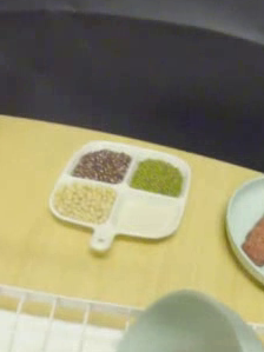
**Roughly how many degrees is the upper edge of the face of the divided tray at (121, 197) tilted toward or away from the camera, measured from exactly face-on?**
Away by 45°

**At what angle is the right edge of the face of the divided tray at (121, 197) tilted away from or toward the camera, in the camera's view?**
Away by 7°

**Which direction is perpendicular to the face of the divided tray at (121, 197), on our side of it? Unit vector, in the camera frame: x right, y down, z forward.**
[0.11, -0.74, -0.66]

